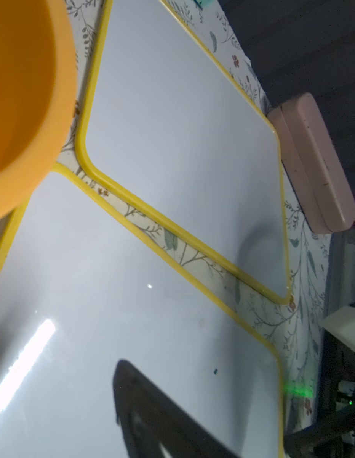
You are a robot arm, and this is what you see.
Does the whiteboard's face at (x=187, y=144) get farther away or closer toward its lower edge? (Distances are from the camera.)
closer
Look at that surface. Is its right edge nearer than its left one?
no
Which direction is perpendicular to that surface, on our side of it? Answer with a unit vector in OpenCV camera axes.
[0.87, -0.17, -0.46]
